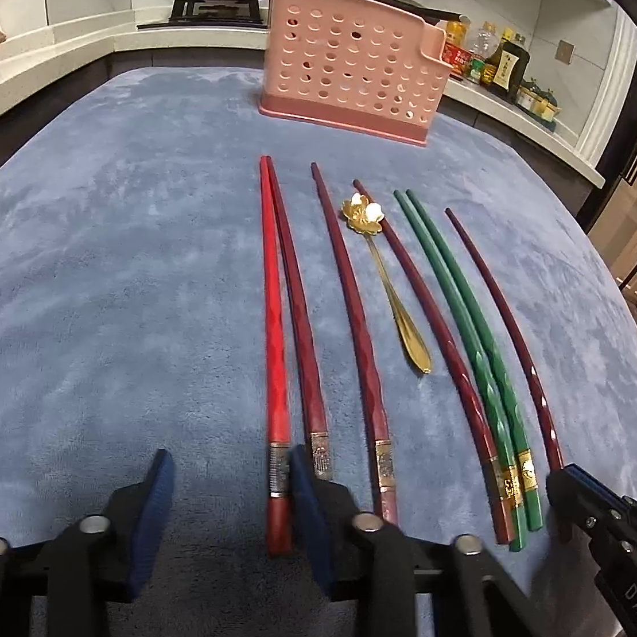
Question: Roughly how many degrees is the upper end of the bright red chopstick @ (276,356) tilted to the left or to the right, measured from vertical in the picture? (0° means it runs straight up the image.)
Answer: to the left by 2°

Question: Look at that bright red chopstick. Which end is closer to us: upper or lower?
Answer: the lower end

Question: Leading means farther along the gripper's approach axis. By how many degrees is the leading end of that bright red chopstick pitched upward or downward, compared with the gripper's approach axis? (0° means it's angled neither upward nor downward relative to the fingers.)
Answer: upward by 46°

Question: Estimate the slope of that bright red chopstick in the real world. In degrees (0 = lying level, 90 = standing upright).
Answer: 0°

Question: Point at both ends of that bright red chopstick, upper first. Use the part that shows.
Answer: (263,156) and (277,556)

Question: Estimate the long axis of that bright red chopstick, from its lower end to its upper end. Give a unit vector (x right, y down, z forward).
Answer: [-0.10, -0.80, 0.59]

